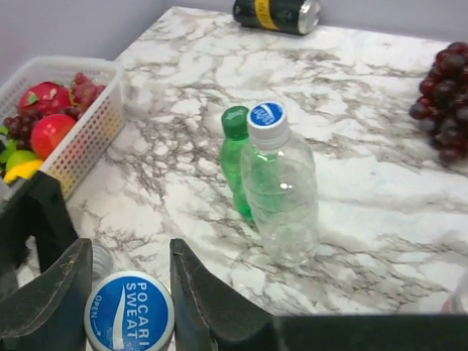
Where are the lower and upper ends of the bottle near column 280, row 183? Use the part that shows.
column 296, row 265 and column 263, row 102
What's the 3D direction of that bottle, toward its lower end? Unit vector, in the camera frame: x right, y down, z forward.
(0.21, 0.70, 0.68)
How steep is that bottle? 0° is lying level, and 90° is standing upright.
83°
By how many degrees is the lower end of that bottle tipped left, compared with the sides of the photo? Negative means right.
-11
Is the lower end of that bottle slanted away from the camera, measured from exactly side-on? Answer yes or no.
yes
